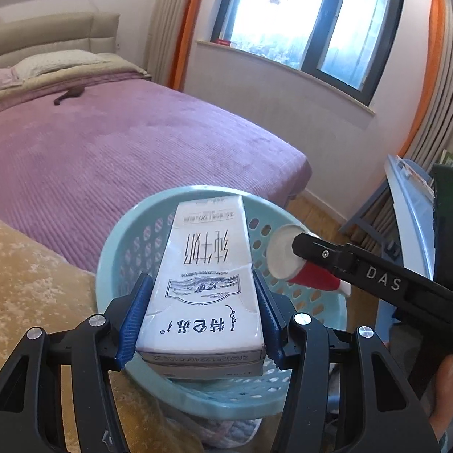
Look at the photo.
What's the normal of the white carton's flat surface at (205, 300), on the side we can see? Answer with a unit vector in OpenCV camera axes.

[-0.10, -0.84, -0.54]

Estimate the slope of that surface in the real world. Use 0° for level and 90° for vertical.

26°

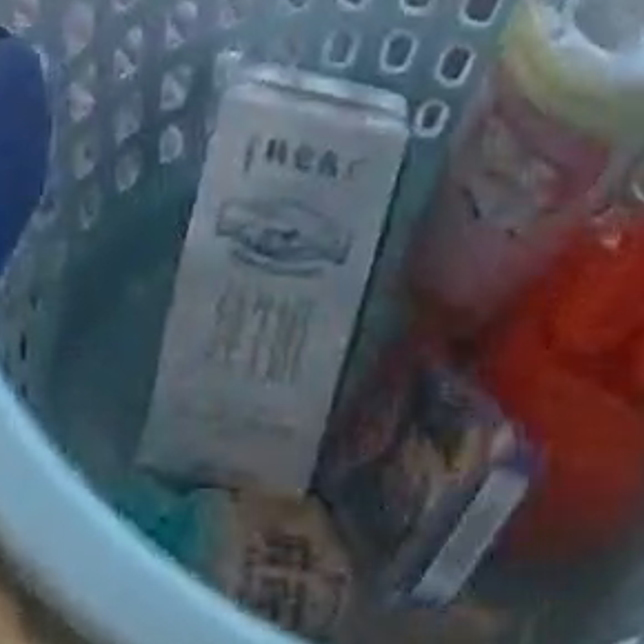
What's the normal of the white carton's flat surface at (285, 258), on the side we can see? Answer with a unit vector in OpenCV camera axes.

[0.05, 0.46, -0.88]

